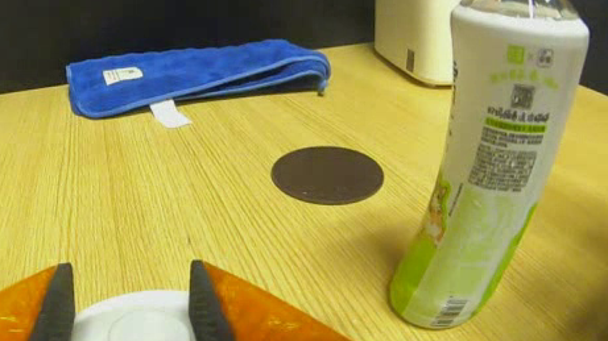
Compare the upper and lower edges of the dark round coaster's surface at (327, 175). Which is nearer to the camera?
lower
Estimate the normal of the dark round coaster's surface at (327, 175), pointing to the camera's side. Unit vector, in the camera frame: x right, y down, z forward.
[0.04, -0.84, -0.55]
